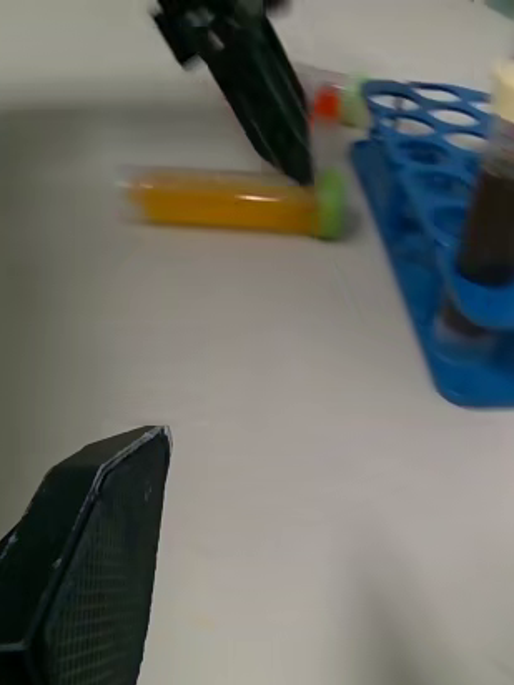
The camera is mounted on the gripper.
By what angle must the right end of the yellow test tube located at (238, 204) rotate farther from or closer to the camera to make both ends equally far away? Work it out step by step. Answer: Ends: right (344, 212); left (128, 196)
Axis, left to right (right, down, forward): [1.00, 0.04, 0.06]
Result: turn it 1° closer to the camera
